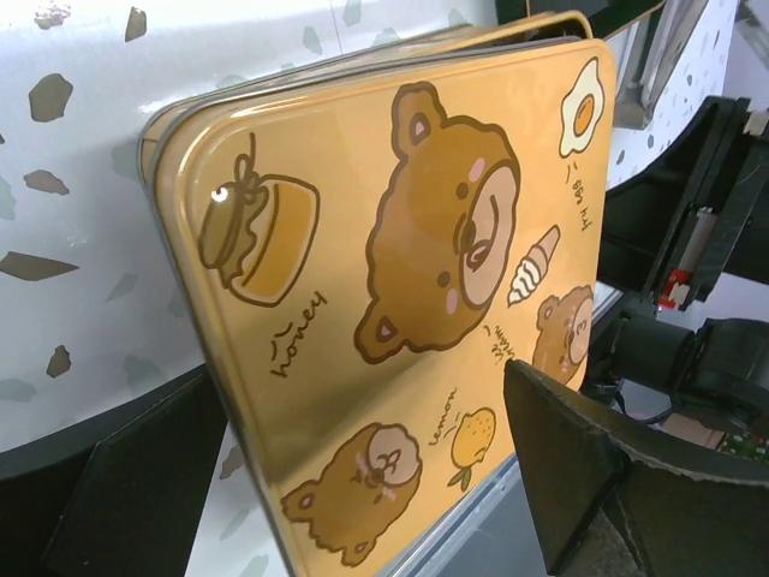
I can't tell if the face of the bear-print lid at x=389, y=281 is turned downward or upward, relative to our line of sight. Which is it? Down
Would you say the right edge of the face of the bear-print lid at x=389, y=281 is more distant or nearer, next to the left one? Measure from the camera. More distant
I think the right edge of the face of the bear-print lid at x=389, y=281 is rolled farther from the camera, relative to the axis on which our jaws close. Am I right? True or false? True
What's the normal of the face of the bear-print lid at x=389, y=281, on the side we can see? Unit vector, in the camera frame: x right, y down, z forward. x=0.64, y=0.30, z=-0.70
